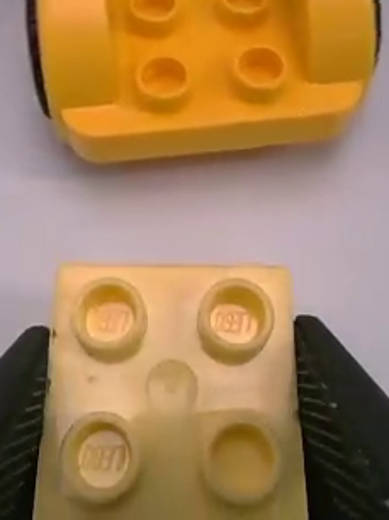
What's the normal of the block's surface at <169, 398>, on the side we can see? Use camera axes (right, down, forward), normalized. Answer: [-0.02, -0.30, -0.95]
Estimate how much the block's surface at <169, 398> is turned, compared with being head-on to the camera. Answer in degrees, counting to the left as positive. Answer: 3
